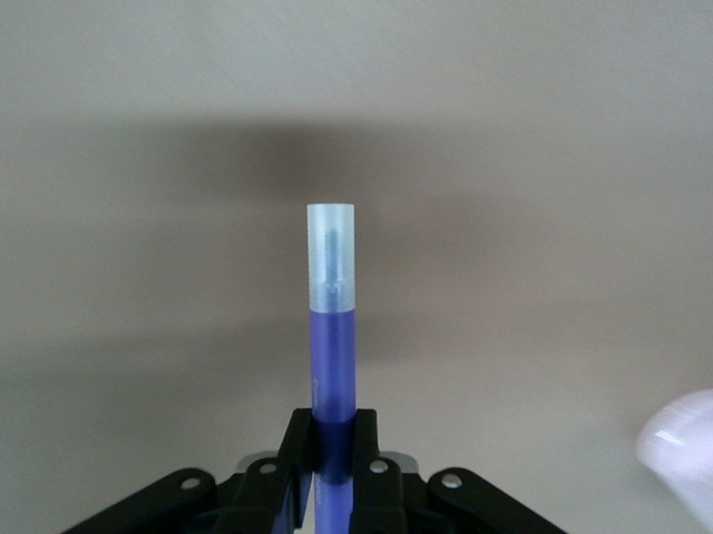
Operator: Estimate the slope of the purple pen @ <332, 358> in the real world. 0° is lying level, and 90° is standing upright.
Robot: 18°
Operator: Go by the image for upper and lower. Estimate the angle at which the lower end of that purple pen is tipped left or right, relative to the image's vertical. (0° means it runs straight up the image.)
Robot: 1° right
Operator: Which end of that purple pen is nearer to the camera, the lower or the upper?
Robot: upper
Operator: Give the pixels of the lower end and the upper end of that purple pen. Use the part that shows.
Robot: <335, 533> and <330, 204>
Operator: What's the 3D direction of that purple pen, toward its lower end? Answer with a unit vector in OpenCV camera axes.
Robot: (0.01, 0.99, 0.10)
